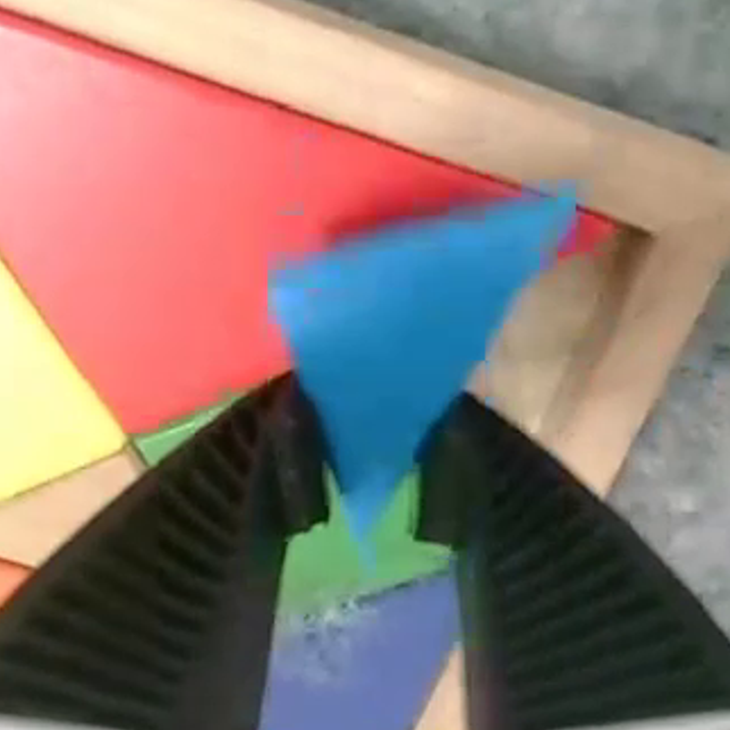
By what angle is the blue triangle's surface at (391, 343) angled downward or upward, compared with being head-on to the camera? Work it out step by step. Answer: Normal (right, down, forward): (-0.06, 0.47, -0.88)
Result: 27° down
